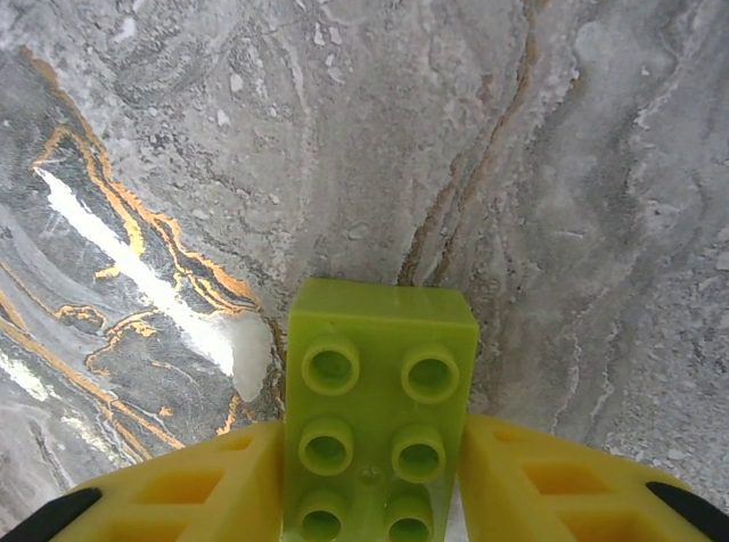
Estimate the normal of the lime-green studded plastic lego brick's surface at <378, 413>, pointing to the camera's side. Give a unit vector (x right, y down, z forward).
[-0.01, 0.27, -0.96]
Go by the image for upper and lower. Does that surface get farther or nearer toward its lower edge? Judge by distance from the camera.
Farther.
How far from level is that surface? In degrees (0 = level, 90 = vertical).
1°.
